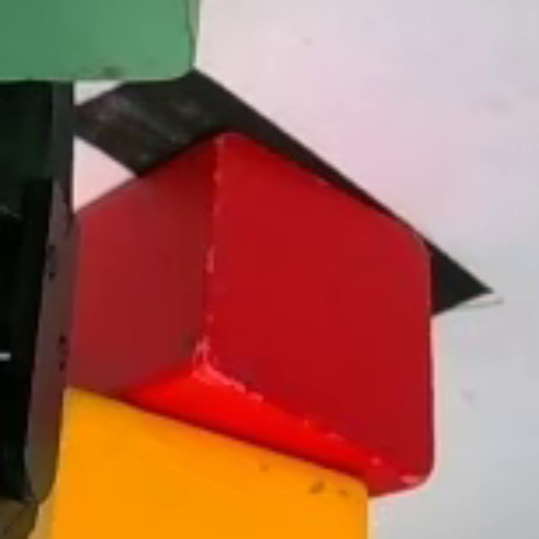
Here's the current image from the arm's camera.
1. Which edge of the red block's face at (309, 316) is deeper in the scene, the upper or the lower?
upper
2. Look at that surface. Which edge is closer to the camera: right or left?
left
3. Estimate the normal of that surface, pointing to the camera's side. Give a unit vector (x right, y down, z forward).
(0.67, -0.37, -0.65)
